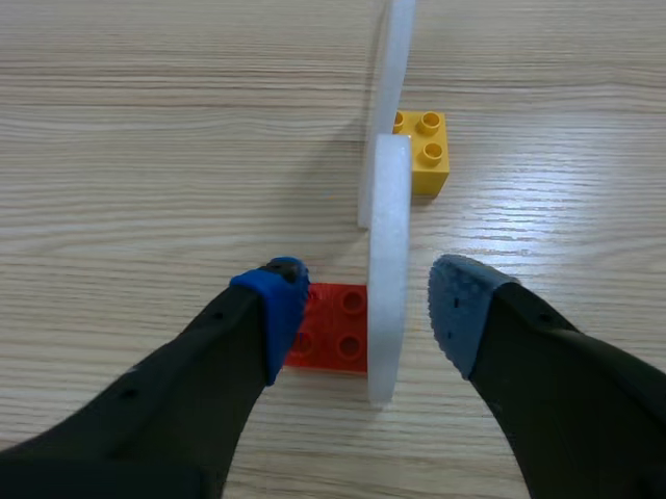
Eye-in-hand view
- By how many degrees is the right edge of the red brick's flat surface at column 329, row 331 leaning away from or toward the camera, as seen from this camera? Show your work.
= Normal (right, down, forward): (-0.16, -0.12, -0.98)
Result: 10° toward
